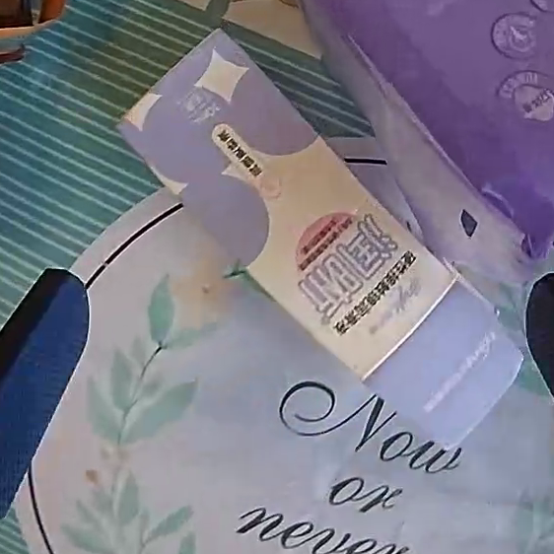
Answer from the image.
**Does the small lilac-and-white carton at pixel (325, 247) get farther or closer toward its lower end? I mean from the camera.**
farther

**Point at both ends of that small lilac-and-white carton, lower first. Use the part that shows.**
(492, 412) and (163, 76)

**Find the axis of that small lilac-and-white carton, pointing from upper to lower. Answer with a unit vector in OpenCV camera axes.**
x=0.69, y=0.71, z=0.11

